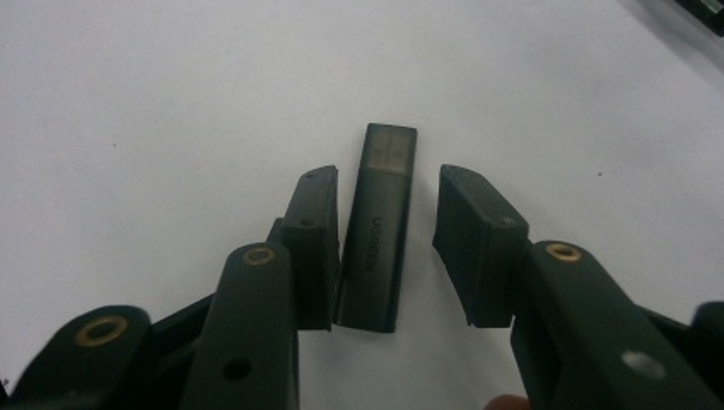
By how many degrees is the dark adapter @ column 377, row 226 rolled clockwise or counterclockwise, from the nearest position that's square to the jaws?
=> Clockwise by 10°.
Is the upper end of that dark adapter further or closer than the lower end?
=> Further.
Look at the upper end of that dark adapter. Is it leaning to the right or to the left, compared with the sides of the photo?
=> To the right.
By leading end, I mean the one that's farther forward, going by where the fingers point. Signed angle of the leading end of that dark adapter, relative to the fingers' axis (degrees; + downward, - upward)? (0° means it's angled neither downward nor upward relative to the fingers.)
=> -60
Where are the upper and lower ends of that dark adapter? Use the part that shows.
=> column 393, row 125 and column 362, row 328
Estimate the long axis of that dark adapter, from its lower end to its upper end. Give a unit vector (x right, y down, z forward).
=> (0.16, -0.97, 0.21)
